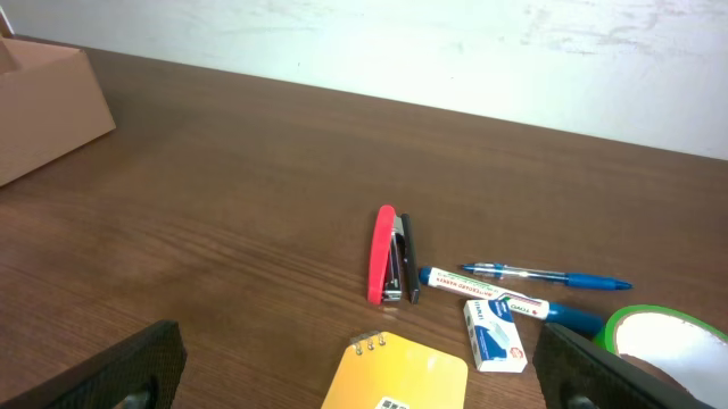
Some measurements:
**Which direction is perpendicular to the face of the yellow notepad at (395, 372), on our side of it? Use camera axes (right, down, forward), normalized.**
x=0.06, y=-0.77, z=-0.64

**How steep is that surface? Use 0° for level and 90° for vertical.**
2°.

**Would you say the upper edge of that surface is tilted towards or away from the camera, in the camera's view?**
Away from the camera.

